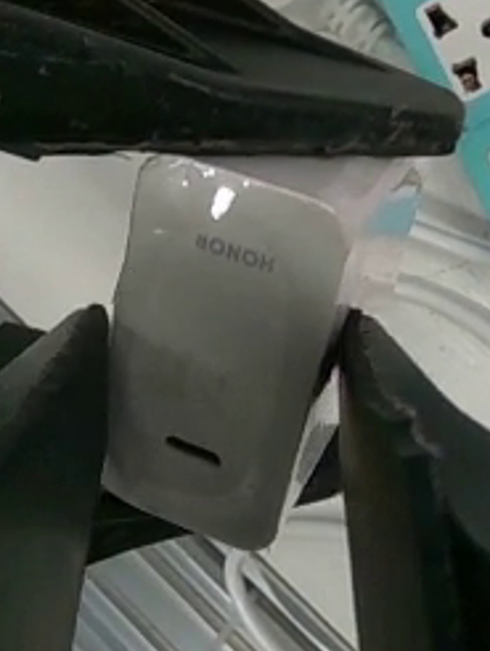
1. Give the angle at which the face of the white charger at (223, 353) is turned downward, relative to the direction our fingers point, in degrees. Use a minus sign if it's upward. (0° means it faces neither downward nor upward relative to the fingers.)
-30
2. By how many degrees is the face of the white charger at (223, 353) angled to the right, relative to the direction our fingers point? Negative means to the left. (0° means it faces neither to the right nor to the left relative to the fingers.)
-14
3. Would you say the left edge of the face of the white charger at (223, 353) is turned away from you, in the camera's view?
yes
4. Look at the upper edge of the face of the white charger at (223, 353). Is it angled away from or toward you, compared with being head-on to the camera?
toward
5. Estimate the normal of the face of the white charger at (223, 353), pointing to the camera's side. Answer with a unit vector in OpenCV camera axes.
(-0.23, 0.43, -0.87)
